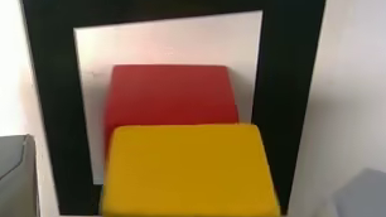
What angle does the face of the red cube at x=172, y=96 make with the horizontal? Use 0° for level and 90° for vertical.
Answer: 90°.
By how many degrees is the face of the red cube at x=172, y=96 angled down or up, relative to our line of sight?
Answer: Up by 62°.
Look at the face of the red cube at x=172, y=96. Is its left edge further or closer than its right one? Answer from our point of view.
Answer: Closer.
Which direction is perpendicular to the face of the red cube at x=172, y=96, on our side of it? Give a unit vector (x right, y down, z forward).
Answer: x=0.10, y=-0.87, z=-0.49
